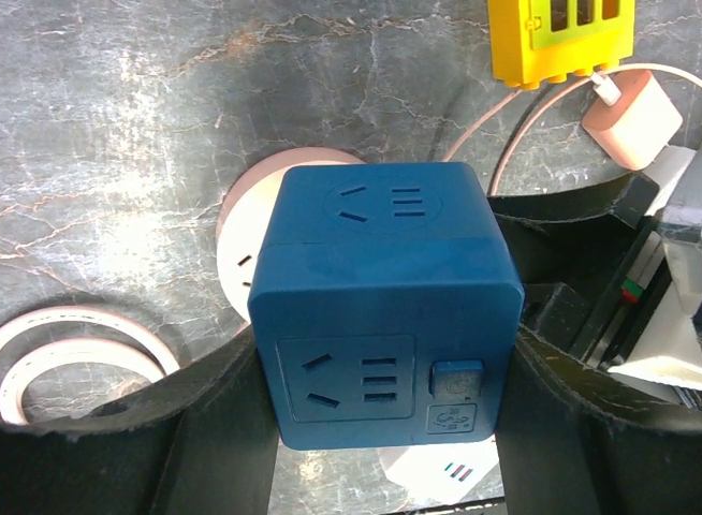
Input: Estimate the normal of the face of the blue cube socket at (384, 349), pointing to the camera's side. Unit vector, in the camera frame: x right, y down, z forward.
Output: (0.00, 0.57, -0.82)
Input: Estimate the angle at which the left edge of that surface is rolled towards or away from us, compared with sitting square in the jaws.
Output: Towards by 4 degrees.
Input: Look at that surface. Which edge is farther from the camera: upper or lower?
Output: Lower.
